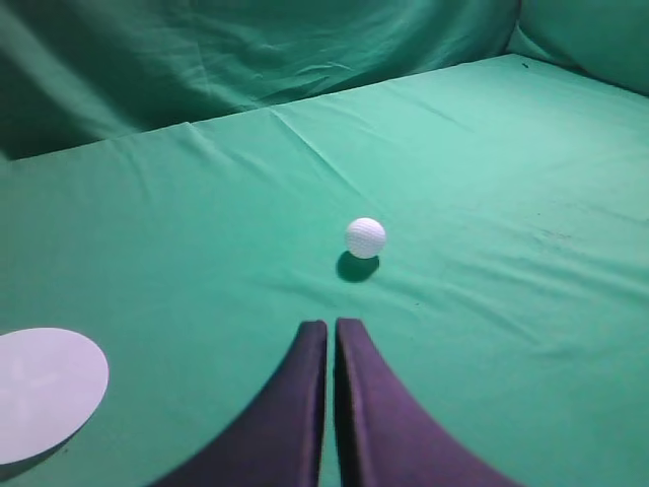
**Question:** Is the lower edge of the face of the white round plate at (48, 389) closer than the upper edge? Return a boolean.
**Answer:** true

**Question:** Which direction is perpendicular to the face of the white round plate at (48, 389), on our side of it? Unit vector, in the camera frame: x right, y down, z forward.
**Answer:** x=0.08, y=-0.79, z=-0.61

